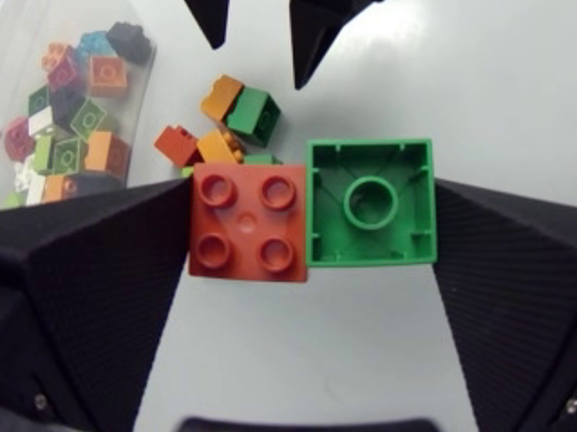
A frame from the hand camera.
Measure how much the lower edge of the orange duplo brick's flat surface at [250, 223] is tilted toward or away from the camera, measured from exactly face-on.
7° away.
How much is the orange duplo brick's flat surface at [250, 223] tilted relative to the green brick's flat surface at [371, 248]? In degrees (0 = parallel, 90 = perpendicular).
7°.
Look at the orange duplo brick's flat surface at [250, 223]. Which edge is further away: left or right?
Left.
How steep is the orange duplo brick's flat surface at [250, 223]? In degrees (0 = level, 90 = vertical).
14°.
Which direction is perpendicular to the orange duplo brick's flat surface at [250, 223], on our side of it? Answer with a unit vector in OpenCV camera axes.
[-0.17, 0.10, -0.98]
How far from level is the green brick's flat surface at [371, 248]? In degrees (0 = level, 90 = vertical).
12°.
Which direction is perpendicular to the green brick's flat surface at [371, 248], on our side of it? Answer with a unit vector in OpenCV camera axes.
[-0.09, 0.00, -1.00]
